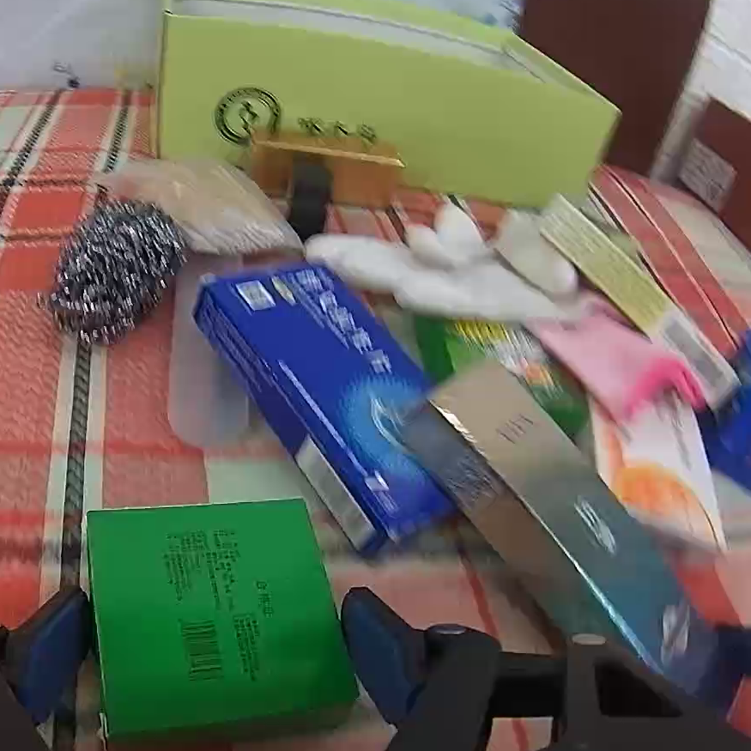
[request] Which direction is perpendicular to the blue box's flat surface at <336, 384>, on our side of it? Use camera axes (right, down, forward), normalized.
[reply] (0.39, -0.68, -0.63)
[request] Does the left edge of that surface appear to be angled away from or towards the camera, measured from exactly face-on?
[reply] Towards.
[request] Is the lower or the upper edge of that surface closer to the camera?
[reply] Lower.
